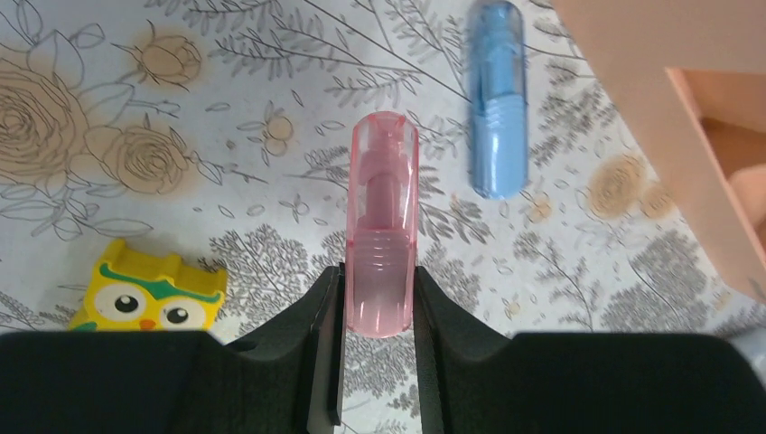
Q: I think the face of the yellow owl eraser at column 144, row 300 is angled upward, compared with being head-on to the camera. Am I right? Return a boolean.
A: False
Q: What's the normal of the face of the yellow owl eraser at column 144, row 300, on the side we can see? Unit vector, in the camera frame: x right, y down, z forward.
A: (0.28, 0.38, -0.88)
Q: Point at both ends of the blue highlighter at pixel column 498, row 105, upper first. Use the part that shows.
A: column 496, row 0 and column 500, row 198
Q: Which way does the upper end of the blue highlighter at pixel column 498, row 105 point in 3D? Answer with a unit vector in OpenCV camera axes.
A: (-0.12, -0.93, -0.36)
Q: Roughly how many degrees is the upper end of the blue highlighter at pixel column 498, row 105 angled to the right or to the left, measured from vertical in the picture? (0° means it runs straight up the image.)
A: 1° left.
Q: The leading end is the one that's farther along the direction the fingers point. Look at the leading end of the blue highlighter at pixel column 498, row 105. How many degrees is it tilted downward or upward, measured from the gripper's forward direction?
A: 62° up.
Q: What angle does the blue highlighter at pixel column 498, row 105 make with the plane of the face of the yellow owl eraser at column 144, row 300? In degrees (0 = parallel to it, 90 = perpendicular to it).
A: 4°.
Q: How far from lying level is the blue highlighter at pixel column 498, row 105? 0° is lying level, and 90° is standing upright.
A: 5°.
